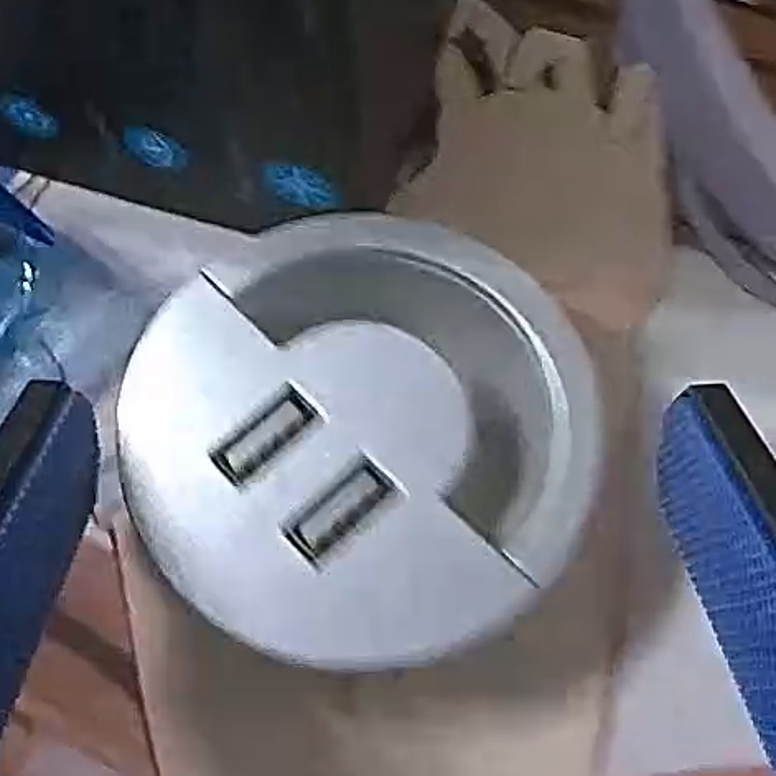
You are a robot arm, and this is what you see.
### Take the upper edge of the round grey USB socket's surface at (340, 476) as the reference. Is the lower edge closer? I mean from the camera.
Yes

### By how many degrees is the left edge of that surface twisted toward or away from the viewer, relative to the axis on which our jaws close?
Toward by 1 degree

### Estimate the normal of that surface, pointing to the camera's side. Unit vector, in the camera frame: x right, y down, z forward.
[0.02, -0.47, -0.88]

